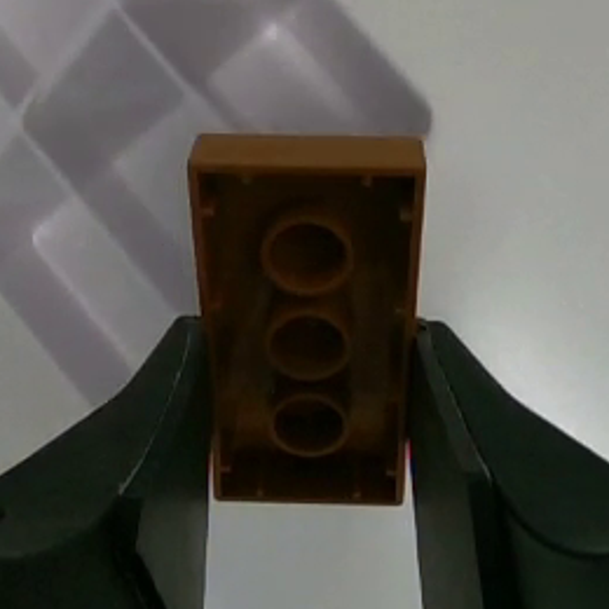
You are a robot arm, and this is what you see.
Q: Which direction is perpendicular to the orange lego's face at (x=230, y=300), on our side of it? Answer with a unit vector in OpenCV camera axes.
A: [-0.07, 0.54, -0.84]
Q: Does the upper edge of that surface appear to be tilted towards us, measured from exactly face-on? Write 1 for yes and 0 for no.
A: 1
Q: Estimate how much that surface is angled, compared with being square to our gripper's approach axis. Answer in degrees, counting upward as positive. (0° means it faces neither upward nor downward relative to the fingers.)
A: 22
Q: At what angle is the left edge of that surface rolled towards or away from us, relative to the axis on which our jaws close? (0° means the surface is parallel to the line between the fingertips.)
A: Away from us by 3 deg.
